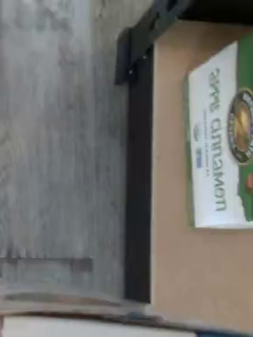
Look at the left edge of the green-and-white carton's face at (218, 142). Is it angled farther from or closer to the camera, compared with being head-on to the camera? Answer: Farther.
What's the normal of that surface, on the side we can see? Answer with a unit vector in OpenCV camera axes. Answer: x=-0.94, y=0.00, z=-0.34
